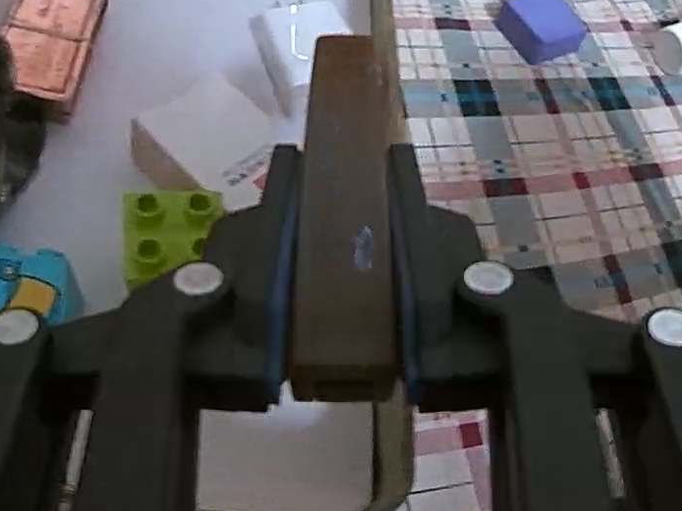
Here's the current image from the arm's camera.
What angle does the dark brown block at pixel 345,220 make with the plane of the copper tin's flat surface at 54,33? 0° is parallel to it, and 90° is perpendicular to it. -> 15°
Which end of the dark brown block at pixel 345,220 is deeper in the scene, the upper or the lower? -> upper
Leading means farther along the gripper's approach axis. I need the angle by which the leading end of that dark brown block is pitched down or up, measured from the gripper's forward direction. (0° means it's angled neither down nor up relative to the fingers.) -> 11° up
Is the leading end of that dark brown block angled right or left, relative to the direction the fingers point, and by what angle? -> 1° right
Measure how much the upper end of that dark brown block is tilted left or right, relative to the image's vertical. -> 1° right
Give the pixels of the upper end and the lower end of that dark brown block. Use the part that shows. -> 347,37 and 342,401
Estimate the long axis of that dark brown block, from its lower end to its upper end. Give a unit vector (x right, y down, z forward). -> (0.02, -0.76, 0.65)
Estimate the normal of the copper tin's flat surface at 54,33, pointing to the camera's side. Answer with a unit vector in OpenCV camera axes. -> (0.32, -0.39, -0.87)
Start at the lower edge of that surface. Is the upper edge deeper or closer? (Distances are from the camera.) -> deeper
